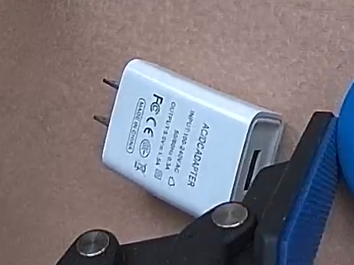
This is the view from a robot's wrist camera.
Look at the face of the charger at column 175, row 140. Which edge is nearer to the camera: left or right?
right

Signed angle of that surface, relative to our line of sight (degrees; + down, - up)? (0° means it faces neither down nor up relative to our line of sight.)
2

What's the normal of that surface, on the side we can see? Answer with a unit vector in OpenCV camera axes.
x=-0.57, y=0.01, z=-0.82

